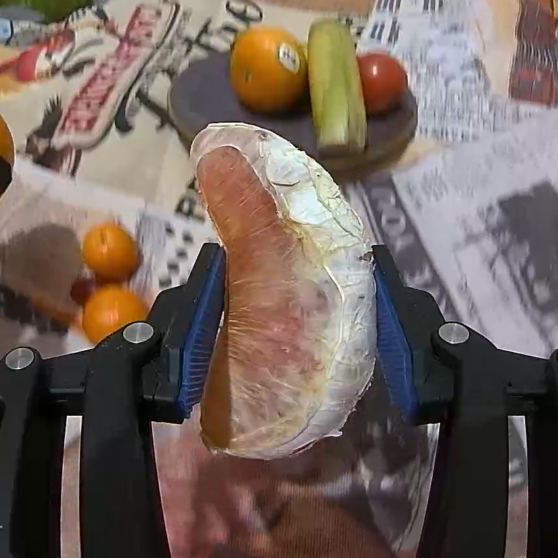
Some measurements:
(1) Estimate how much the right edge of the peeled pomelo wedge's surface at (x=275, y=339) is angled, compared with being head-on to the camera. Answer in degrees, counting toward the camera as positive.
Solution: 28
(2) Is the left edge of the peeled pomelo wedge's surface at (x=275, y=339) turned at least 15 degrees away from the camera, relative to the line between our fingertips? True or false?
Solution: True
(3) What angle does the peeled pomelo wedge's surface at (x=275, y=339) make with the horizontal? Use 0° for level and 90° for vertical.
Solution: 29 degrees
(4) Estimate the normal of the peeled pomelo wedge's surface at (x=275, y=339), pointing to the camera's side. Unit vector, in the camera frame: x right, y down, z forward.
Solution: x=-0.46, y=-0.11, z=-0.88
